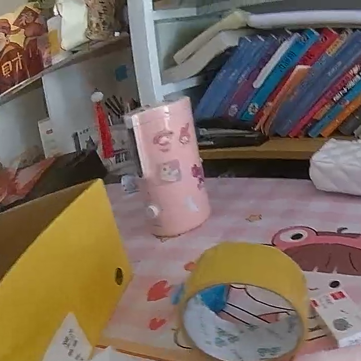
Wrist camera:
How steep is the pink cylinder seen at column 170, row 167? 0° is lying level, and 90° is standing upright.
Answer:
88°.
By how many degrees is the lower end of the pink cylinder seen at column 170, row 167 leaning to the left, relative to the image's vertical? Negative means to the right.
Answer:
-14
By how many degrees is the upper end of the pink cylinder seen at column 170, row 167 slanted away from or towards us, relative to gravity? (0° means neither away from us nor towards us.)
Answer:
Away from us by 1°.
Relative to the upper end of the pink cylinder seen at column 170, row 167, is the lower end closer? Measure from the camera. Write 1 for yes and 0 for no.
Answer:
0
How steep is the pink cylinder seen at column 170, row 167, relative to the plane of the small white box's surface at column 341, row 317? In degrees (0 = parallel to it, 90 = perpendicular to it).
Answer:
89°.
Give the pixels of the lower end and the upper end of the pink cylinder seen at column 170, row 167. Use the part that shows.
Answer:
column 188, row 232 and column 156, row 103
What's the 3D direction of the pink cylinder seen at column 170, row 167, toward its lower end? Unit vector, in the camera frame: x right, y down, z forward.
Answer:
[0.27, 0.92, 0.29]
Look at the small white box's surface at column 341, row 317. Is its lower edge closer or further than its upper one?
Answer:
Closer.
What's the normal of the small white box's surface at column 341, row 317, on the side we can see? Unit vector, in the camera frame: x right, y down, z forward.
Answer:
[-0.28, -0.91, -0.31]
